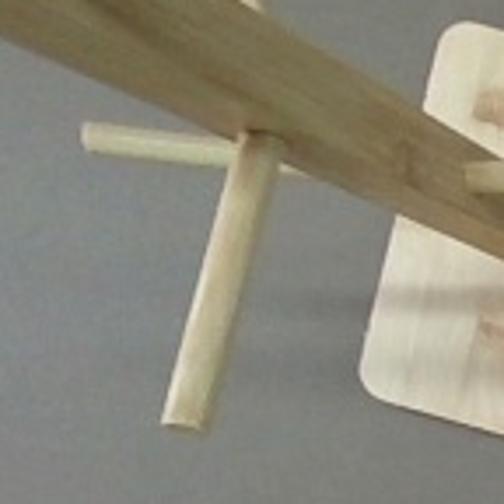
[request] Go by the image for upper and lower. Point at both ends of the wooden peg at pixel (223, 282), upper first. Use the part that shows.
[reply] (262, 132) and (184, 429)
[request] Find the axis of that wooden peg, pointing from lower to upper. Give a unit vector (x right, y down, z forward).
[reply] x=0.26, y=-0.88, z=0.41
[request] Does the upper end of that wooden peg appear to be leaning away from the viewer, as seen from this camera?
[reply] Yes
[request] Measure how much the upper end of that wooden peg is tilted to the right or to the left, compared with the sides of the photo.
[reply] To the right by 15 degrees
